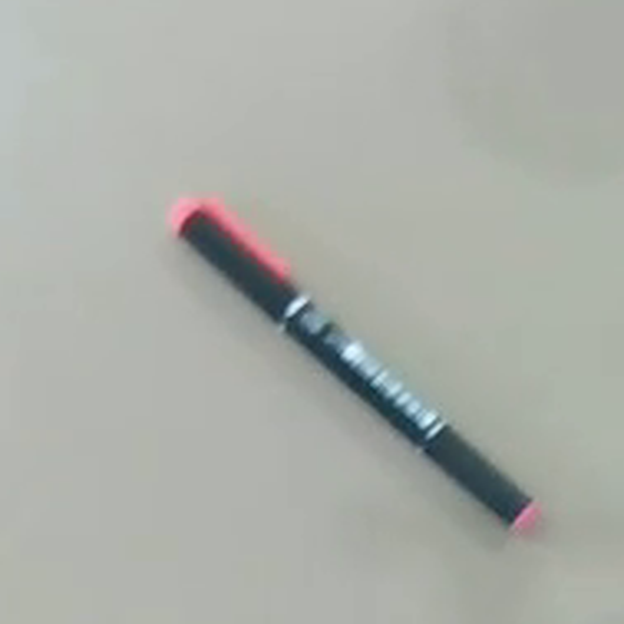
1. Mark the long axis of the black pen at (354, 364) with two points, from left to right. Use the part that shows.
(180, 202) and (530, 525)
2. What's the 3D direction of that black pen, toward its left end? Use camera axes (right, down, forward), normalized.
[-0.70, -0.64, 0.31]
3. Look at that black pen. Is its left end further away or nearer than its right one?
further away
